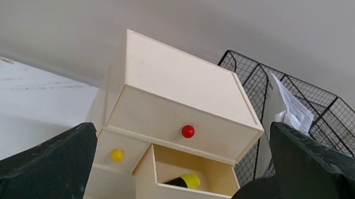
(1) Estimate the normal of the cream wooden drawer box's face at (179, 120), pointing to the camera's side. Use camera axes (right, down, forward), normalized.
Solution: [0.12, 0.59, -0.80]
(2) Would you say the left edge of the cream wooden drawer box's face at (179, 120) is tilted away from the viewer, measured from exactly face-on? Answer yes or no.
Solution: No.
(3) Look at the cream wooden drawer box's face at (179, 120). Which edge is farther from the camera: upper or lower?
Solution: Lower.
